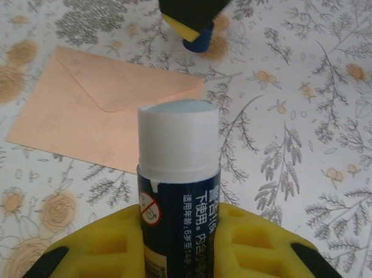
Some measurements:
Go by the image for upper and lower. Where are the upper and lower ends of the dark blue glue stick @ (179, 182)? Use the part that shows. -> (181, 100) and (177, 277)
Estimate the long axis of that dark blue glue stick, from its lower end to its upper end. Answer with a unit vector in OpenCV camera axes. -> (0.03, -0.98, -0.19)
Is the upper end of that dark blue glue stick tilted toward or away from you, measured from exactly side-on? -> Toward
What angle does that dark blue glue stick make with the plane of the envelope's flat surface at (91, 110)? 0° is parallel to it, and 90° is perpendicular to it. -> 33°
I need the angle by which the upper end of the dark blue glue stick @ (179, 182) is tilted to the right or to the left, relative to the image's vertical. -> Right by 1°
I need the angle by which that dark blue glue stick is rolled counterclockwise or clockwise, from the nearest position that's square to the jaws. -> CW by 2°
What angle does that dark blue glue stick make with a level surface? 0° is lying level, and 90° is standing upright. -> 33°
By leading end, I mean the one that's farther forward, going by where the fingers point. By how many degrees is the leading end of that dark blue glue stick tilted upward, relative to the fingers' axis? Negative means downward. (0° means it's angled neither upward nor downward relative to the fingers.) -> 73
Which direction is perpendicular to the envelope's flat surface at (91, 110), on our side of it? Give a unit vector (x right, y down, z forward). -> (0.08, -0.37, -0.92)
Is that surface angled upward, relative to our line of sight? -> Yes
